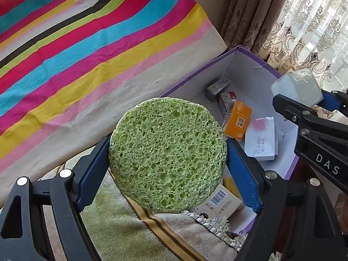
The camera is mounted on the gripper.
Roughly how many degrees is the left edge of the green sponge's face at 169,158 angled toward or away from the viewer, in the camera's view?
0°
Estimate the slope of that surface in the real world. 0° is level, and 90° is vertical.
14°
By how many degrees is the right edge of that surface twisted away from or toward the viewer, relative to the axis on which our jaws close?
Toward the viewer by 2°
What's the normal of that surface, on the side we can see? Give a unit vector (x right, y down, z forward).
x=0.02, y=-0.16, z=-0.99
